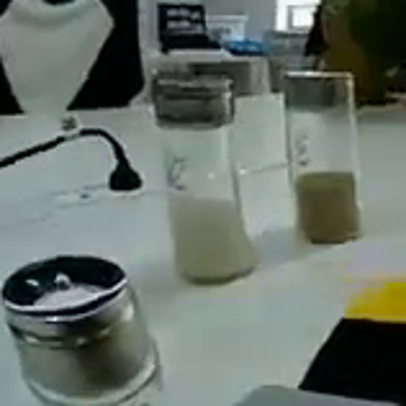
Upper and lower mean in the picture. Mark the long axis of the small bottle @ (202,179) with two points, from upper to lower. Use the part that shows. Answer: (192,75) and (222,281)
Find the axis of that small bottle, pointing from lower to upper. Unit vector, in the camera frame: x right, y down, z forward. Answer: x=-0.12, y=-0.93, z=-0.34
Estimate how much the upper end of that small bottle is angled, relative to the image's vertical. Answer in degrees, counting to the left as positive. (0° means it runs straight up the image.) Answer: 8
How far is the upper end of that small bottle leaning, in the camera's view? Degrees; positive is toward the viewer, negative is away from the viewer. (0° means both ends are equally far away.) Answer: 18
